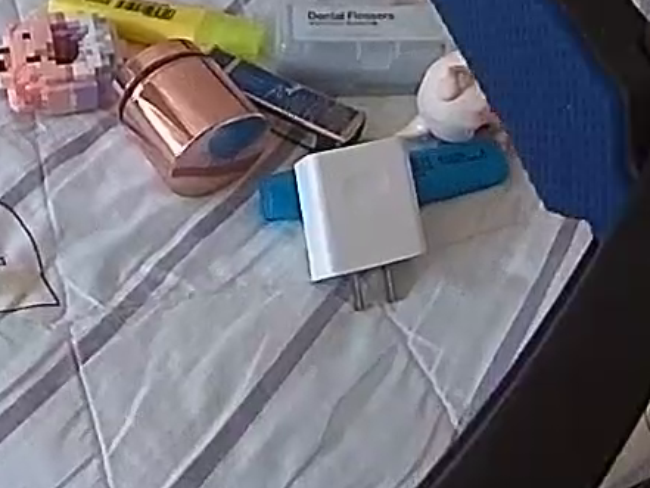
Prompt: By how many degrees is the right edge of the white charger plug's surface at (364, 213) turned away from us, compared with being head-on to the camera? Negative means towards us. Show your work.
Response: Normal (right, down, forward): (0.25, -0.13, -0.96)
Result: 17

